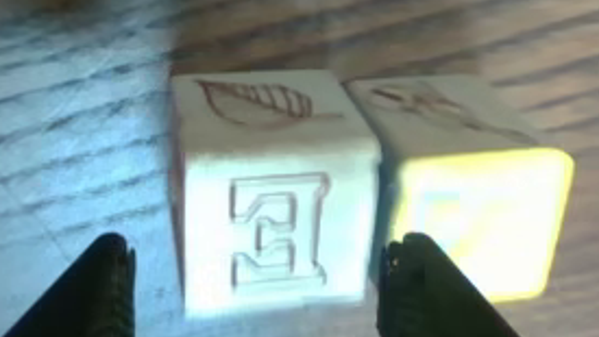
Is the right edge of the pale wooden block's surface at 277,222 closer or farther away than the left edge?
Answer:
Farther away.
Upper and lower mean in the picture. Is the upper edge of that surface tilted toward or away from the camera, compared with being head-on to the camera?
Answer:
Toward.
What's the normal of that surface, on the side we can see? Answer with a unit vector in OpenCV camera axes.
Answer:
x=0.24, y=0.51, z=-0.83
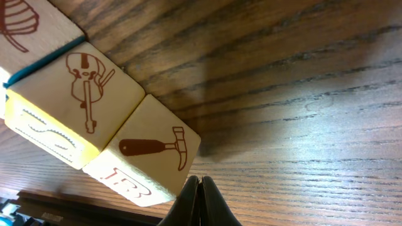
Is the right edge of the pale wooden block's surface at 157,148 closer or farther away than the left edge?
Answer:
Farther away.
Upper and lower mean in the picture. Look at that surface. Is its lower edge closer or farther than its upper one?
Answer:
Closer.
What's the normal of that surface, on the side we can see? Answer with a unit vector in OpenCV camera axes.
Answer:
x=0.57, y=-0.32, z=-0.76
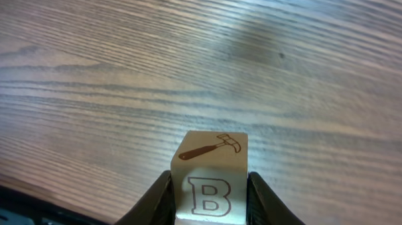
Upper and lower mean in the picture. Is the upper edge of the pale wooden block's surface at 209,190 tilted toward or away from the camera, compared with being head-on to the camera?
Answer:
Toward.
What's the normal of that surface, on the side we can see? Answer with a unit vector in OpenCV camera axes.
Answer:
x=-0.15, y=0.33, z=-0.93
